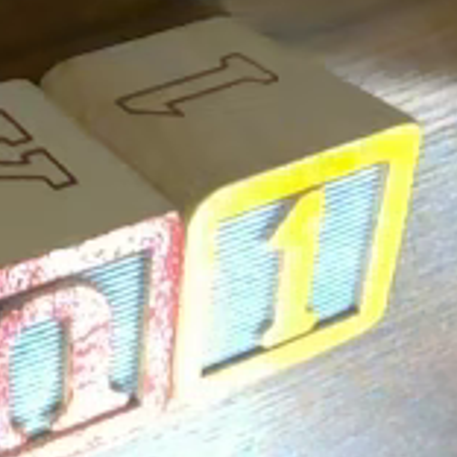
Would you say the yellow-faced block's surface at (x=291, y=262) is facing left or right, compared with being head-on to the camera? Right.
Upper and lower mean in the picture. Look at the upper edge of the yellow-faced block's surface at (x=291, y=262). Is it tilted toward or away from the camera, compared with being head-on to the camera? Toward.
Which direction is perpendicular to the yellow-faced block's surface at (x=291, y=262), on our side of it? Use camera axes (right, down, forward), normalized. (0.63, 0.46, -0.63)
